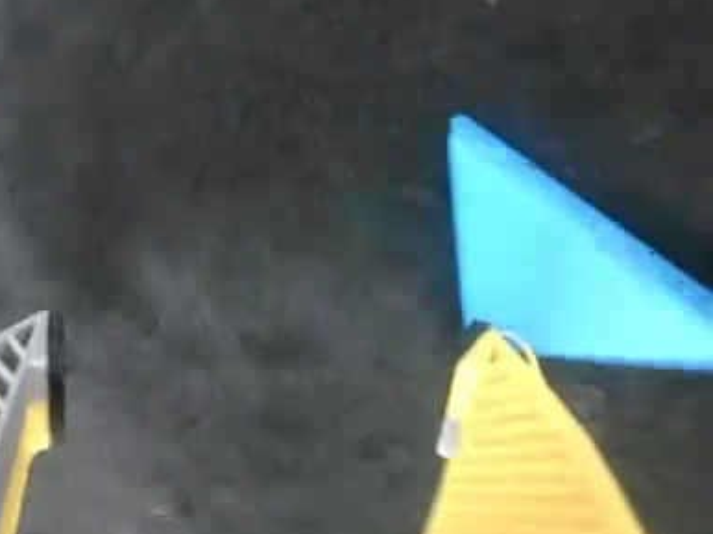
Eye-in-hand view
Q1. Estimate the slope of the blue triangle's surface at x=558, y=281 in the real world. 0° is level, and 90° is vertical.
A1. 9°

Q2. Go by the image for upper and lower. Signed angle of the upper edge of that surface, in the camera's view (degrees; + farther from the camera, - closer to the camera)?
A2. -27

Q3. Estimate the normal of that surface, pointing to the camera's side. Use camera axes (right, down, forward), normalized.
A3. (-0.02, 0.44, -0.90)

